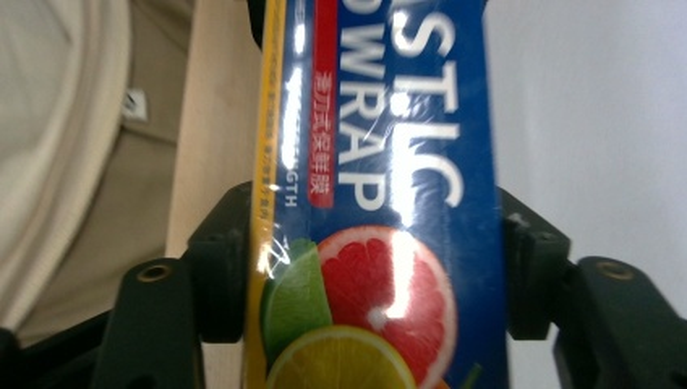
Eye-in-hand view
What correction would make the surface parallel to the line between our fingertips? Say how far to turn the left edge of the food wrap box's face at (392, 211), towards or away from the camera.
turn it away from the camera by 3°
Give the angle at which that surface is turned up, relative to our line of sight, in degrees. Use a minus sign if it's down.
4
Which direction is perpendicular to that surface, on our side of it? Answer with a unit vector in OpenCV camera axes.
x=0.06, y=-0.11, z=-0.99
